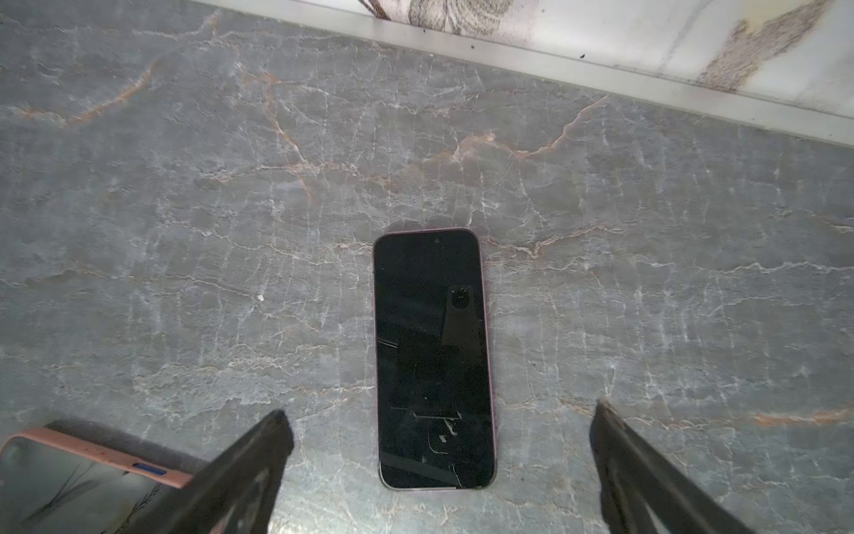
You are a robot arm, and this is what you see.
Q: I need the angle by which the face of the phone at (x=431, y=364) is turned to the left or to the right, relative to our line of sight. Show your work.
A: Normal (right, down, forward): (-0.10, -0.11, -0.99)
Result: Left by 5 deg
